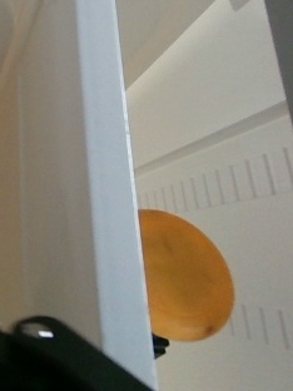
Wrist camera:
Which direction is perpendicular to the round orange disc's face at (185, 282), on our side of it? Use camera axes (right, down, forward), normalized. [0.32, -0.35, -0.88]
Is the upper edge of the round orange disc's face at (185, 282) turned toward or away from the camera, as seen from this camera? Away.
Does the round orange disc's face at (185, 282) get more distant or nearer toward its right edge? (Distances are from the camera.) More distant.
